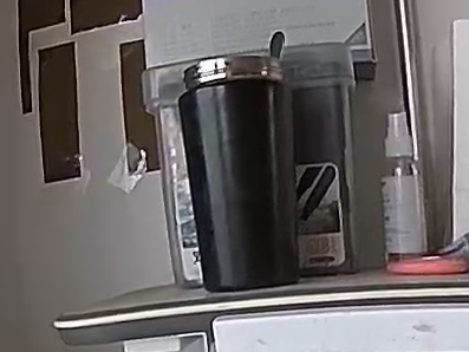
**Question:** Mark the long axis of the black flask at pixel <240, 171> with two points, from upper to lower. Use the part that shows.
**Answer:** <233, 55> and <249, 289>

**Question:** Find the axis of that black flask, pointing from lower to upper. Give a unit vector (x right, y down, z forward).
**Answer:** x=-0.08, y=-1.00, z=0.05

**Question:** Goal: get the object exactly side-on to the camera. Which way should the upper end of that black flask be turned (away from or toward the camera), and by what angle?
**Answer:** Turn it toward the camera by 3 deg

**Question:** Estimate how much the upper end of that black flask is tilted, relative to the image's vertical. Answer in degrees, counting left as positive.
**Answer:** 4

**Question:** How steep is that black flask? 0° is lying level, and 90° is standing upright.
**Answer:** 87 deg

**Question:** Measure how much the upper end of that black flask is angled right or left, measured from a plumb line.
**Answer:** Right by 1 deg

